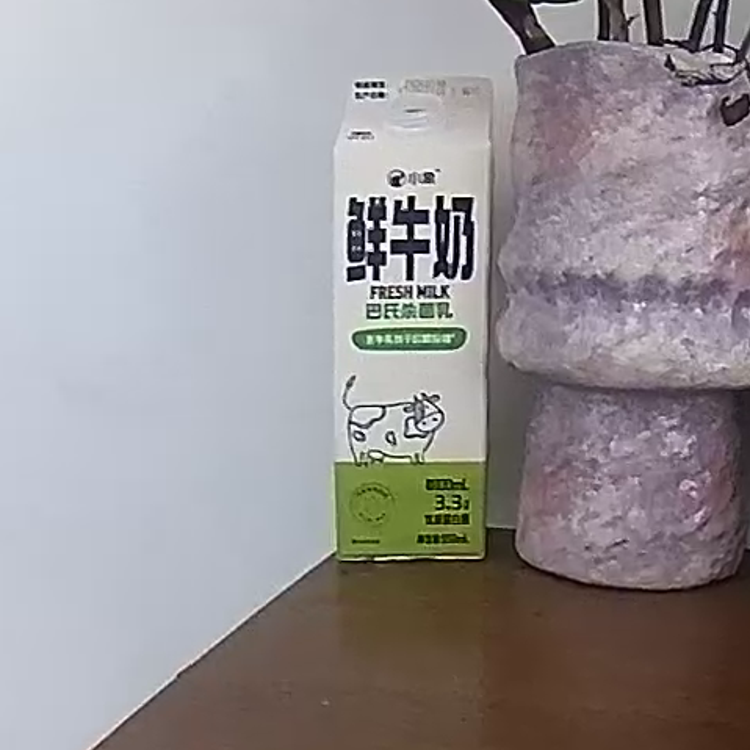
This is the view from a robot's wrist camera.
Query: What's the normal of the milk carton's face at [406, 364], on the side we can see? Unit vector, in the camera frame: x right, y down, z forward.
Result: x=-0.11, y=0.12, z=-0.99
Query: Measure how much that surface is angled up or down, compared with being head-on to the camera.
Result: Down by 6 degrees.
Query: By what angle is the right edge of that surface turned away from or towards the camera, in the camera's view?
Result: Towards the camera by 5 degrees.
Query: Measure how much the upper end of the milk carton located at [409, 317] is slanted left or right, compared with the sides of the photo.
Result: Left by 1 degree.
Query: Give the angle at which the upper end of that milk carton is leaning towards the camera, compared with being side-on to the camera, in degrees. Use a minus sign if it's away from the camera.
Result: 4
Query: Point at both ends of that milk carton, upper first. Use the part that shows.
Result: [409, 75] and [416, 561]
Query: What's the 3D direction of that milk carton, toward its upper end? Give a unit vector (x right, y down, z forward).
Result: x=-0.04, y=-0.99, z=-0.11
